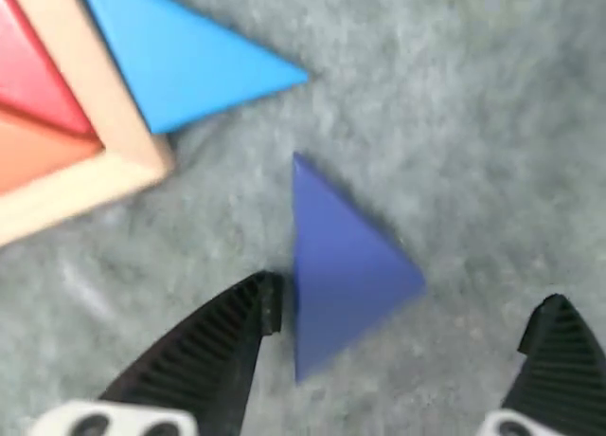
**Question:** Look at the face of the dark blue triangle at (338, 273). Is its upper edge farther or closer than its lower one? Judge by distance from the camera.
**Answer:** Closer

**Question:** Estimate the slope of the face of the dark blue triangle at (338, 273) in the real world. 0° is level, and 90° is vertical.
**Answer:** 0 deg

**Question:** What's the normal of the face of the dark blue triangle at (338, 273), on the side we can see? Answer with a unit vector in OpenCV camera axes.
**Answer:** [0.06, 0.42, -0.91]

